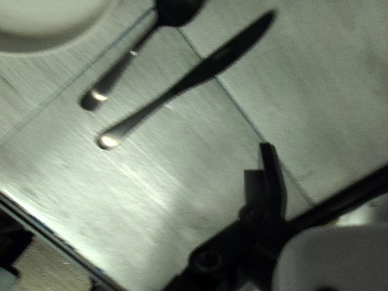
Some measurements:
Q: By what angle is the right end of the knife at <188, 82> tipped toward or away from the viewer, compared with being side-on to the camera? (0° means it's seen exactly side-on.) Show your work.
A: Ends: right <278, 18>; left <98, 145>
Axis, left to right (right, down, forward): x=0.79, y=-0.51, z=-0.34
Result: toward by 16 degrees
